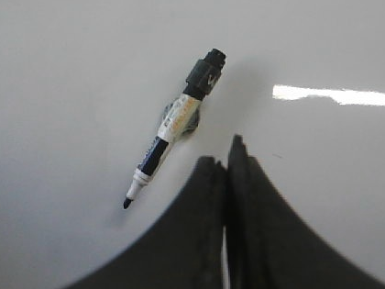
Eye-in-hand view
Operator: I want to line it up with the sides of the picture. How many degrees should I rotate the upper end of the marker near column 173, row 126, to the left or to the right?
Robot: turn it left by 32°
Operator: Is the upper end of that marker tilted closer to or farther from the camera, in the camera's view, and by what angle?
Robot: closer by 5°
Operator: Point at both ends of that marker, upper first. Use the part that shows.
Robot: column 219, row 51 and column 123, row 207
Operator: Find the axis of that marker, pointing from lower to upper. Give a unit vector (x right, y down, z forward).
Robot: [0.52, -0.85, -0.10]
